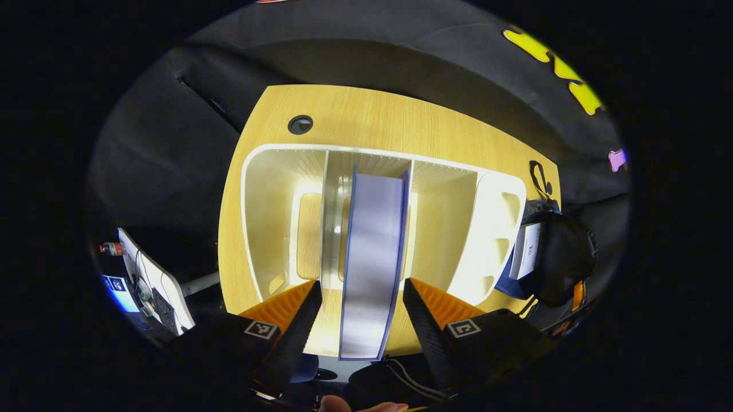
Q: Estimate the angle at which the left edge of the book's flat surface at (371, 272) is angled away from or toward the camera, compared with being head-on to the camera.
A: toward the camera by 8 degrees
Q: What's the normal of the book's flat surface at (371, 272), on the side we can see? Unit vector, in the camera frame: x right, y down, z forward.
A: x=0.10, y=-0.09, z=-0.99
